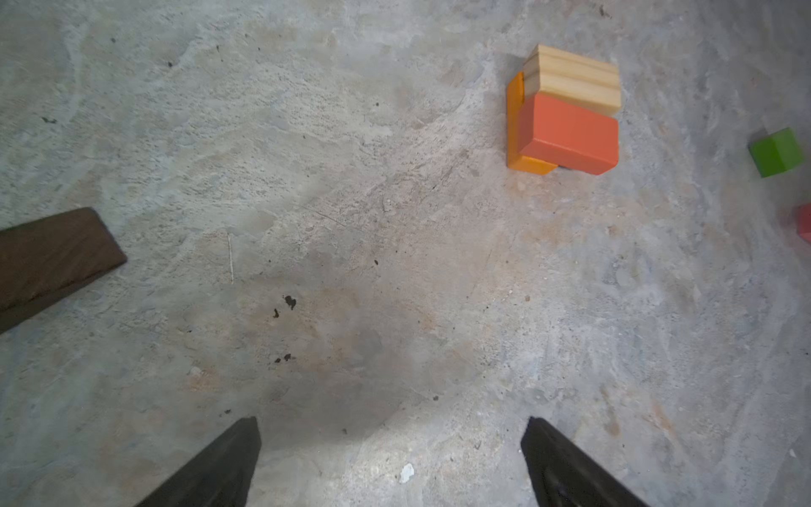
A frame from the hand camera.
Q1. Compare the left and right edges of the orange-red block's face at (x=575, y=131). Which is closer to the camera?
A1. Left.

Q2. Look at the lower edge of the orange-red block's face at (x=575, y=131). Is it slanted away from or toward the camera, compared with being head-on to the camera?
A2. Toward.

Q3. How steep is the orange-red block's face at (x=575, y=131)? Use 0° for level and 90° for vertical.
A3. 2°.

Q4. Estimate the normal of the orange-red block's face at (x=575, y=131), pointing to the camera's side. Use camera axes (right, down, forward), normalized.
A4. x=0.26, y=-0.17, z=-0.95

